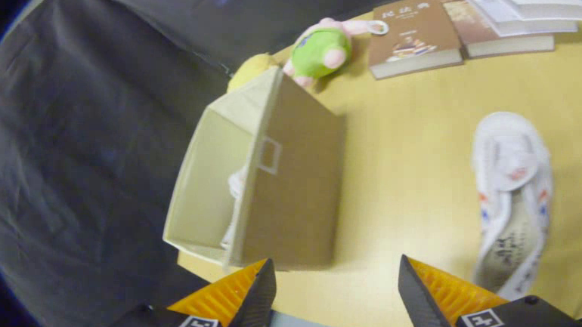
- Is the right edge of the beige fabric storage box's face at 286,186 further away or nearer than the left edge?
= Further away.
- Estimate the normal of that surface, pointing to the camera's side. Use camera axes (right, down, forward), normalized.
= [0.73, -0.15, -0.66]
